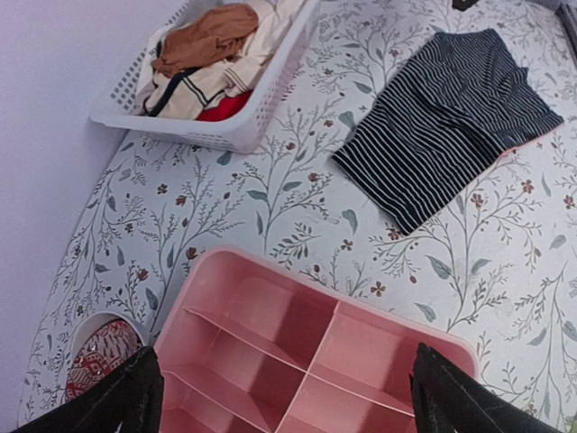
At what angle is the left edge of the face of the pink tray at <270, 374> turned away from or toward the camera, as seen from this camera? 16° away.
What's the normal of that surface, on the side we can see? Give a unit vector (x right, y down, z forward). [-0.22, -0.33, -0.92]
